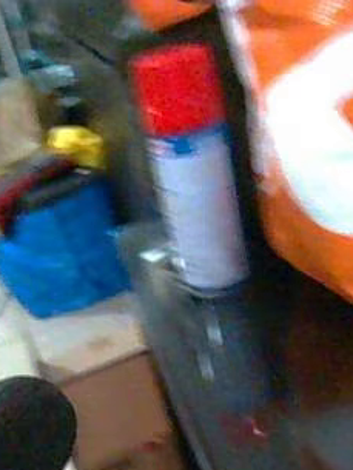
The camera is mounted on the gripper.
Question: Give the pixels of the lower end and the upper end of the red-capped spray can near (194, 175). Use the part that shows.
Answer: (213, 292) and (173, 45)

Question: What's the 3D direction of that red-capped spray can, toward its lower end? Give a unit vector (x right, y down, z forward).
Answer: x=0.17, y=0.88, z=0.44

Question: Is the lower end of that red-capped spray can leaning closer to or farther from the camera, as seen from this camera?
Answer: Farther from the camera.

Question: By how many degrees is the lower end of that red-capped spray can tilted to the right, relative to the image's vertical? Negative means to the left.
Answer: 9

